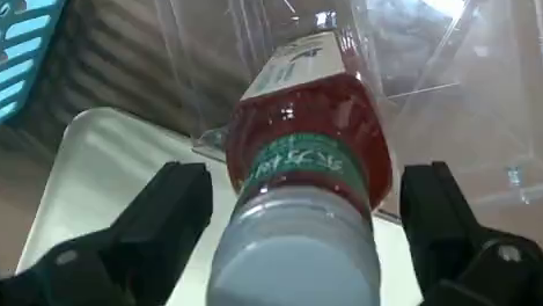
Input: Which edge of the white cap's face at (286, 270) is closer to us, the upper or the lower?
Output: the upper edge
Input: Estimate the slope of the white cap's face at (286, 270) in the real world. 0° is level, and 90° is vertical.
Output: 5°
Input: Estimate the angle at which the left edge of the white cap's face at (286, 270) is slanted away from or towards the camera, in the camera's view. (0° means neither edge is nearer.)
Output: 7° away from the camera
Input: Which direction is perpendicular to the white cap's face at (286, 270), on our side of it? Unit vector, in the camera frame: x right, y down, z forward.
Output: (-0.15, 0.32, -0.93)
